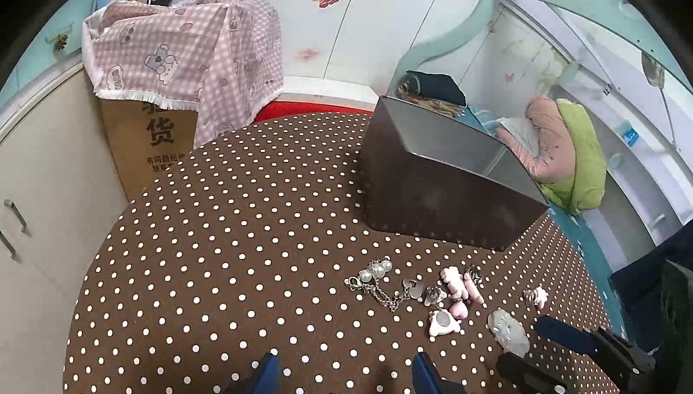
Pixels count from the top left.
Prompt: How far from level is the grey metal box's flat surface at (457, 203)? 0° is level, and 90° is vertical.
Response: 90°.

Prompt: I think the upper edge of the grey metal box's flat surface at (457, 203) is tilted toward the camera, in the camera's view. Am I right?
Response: Yes.

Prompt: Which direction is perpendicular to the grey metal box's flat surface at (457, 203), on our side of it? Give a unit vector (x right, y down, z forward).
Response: (0.06, 0.68, -0.73)

